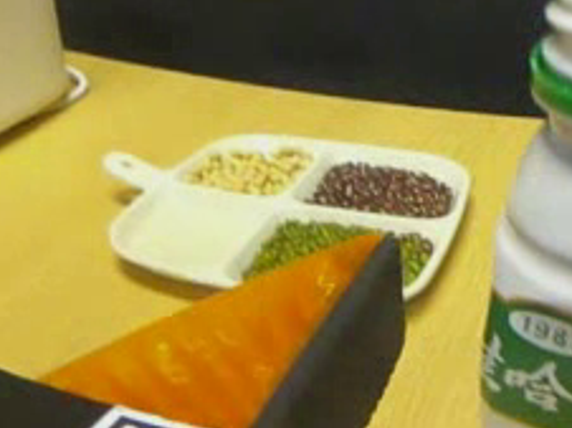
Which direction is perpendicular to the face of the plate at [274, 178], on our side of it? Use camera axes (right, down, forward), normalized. [-0.08, -0.84, -0.53]
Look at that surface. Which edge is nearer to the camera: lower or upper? The lower edge.
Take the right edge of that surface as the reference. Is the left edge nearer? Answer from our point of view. No.
